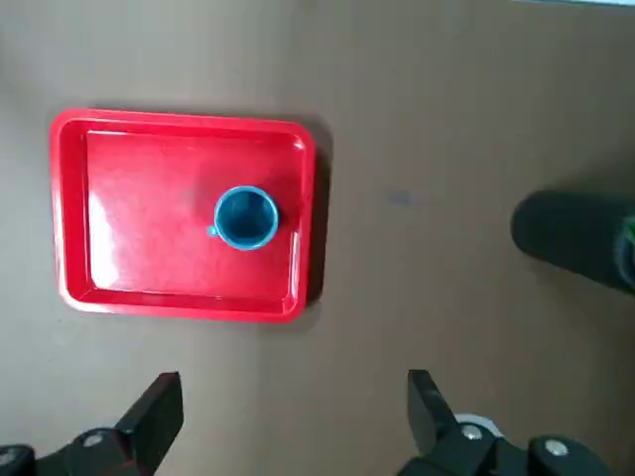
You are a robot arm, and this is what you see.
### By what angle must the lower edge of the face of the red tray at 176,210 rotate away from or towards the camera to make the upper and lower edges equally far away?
Turn it 6° towards the camera.

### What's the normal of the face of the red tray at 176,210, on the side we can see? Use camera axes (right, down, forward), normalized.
x=0.00, y=0.17, z=-0.99

